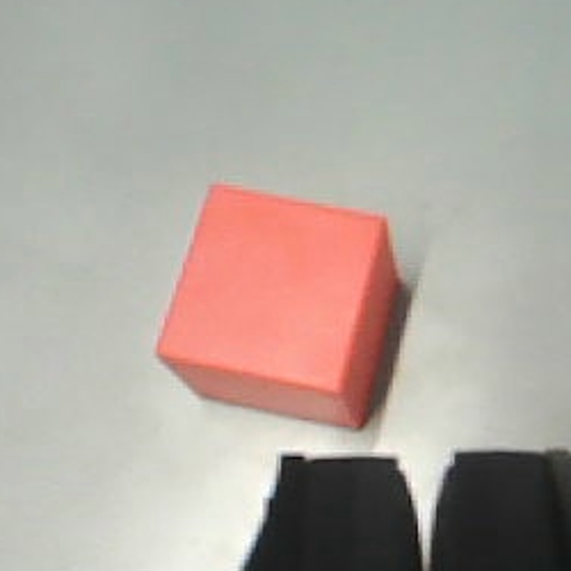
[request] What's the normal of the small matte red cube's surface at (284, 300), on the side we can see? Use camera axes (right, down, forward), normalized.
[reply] x=-0.13, y=-0.32, z=-0.94
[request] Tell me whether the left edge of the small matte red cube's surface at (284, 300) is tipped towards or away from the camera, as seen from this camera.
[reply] Away from the camera
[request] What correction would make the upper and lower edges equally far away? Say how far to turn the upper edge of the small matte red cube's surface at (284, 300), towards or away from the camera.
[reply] Turn it towards the camera by 18°
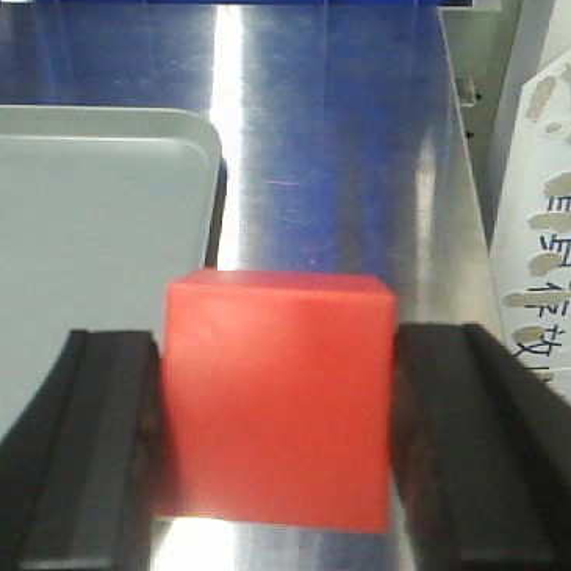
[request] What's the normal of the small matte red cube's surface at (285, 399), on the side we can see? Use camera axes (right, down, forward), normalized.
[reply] x=-0.05, y=0.18, z=-0.98
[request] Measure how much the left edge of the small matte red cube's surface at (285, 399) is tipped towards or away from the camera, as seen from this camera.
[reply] Away from the camera by 3°
